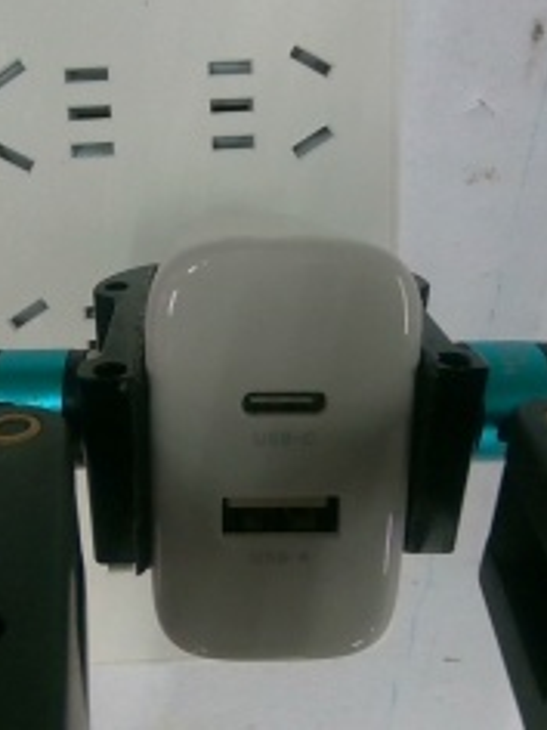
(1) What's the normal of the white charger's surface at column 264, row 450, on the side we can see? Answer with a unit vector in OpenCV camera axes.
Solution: [0.09, 0.23, -0.97]
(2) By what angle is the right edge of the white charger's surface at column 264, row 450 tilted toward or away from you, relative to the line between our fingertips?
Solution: Toward by 1 degree
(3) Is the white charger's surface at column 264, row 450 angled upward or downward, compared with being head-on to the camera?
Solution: Down
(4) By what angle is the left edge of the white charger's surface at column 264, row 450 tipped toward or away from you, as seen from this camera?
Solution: Toward by 5 degrees
